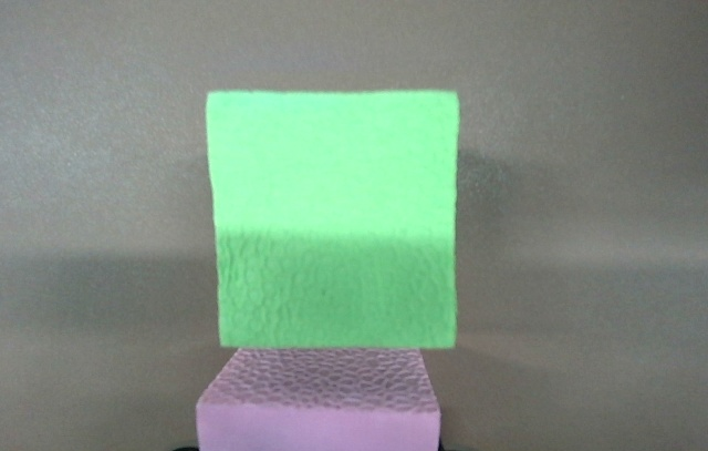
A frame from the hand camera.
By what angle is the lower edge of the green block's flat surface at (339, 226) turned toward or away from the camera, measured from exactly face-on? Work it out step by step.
Normal (right, down, forward): (-0.03, 0.09, -1.00)
Result: away from the camera by 5°
